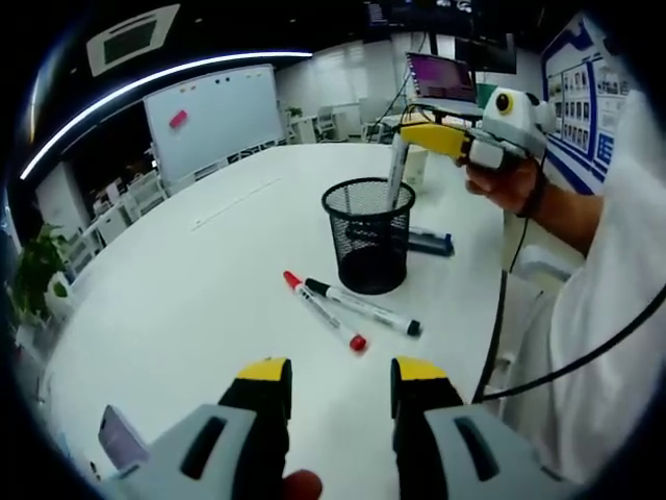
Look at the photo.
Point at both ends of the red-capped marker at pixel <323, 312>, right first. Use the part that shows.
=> <364, 349> and <284, 272>
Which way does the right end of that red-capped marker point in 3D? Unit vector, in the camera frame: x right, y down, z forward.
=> (0.63, 0.42, -0.66)
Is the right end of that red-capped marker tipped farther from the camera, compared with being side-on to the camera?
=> No
